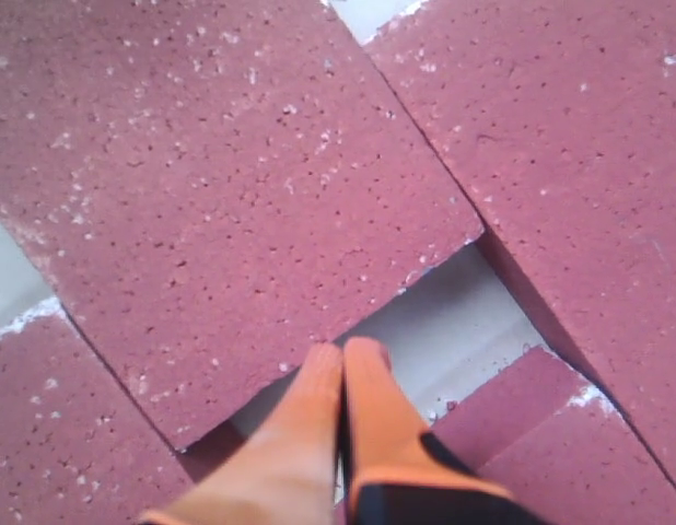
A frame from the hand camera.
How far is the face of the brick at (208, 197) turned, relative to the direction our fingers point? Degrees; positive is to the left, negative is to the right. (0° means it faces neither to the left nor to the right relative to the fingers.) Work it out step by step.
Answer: Normal (right, down, forward): x=-0.02, y=0.10, z=-1.00
Fingers: x=0.01, y=-0.39, z=0.92
Result: 1
